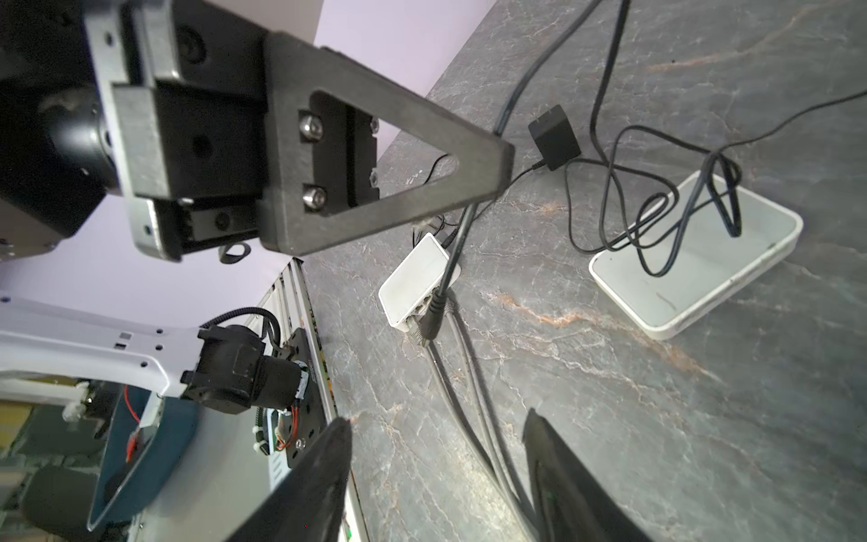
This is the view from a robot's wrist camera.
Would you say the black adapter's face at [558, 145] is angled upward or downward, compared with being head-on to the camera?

Down

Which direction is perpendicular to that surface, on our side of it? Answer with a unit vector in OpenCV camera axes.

[0.07, 0.81, -0.59]

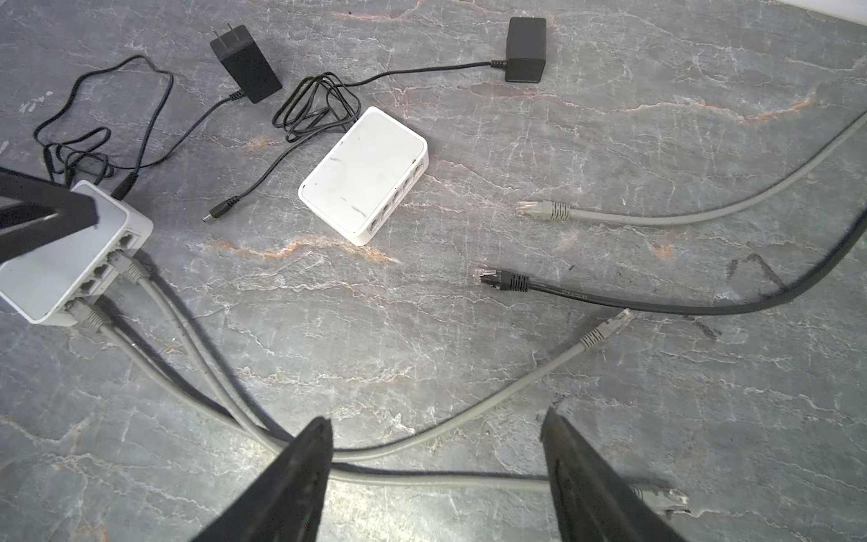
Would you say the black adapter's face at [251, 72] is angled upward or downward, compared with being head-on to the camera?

Down

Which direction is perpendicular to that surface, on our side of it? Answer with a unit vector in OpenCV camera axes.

[0.57, 0.78, -0.26]

